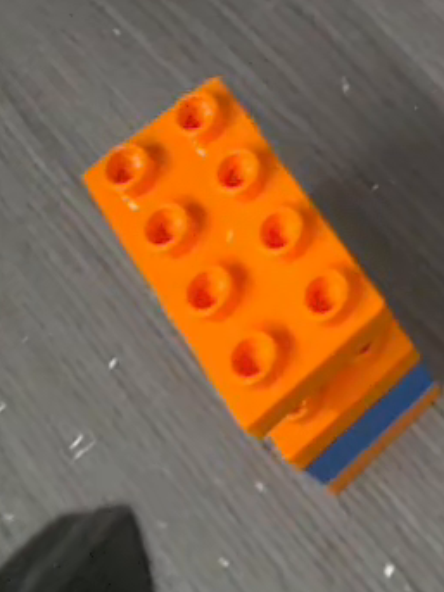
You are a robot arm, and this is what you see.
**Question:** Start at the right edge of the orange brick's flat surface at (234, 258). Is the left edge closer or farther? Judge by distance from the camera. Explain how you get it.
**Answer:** Normal (right, down, forward): [-0.33, -0.28, -0.90]
Result: Farther.

